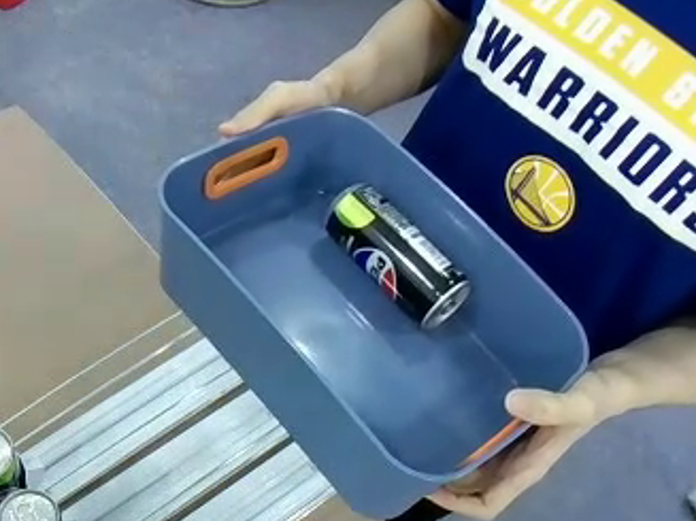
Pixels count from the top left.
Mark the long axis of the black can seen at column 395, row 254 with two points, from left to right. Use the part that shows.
column 336, row 197 and column 452, row 312
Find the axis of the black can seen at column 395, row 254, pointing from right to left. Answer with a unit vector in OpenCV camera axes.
x=-0.66, y=-0.66, z=0.35
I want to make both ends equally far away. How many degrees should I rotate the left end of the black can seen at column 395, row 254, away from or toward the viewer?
turn it toward the viewer by 19 deg
